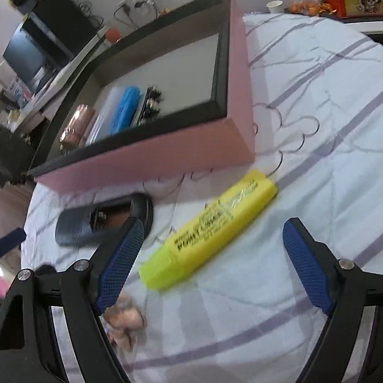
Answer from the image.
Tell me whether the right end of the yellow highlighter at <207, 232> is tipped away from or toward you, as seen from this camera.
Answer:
toward
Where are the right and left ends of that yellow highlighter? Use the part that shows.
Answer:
<268, 177> and <144, 284>
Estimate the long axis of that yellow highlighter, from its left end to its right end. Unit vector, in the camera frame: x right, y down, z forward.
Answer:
x=0.74, y=-0.67, z=-0.10
